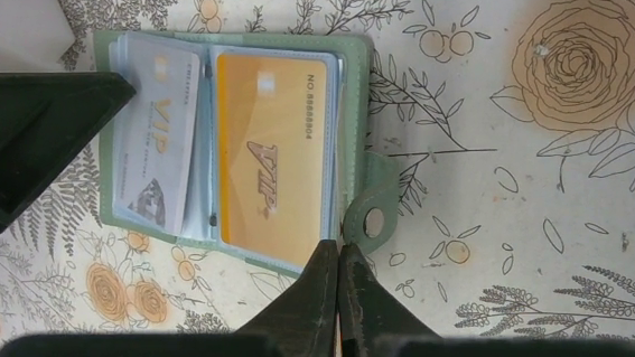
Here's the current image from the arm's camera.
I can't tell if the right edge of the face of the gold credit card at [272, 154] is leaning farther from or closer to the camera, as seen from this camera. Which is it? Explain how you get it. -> Normal (right, down, forward): [-0.55, 0.20, -0.81]
Result: closer
